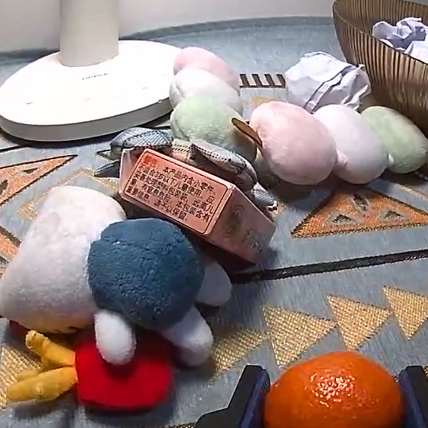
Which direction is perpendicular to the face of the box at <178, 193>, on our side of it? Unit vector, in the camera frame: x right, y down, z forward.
[-0.37, -0.27, -0.89]
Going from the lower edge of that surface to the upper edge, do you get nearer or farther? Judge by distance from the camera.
farther
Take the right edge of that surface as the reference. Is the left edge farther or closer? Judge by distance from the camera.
farther
